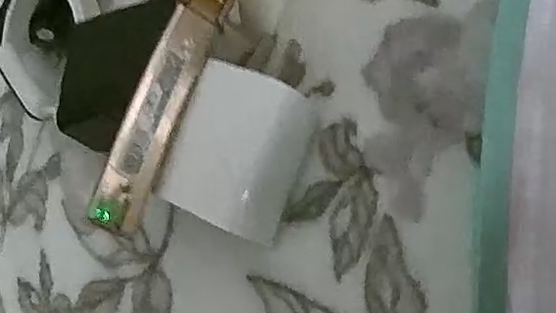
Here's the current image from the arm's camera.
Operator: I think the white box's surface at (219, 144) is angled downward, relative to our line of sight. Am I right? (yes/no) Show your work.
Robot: Normal (right, down, forward): (-0.46, -0.31, -0.83)
Result: No.
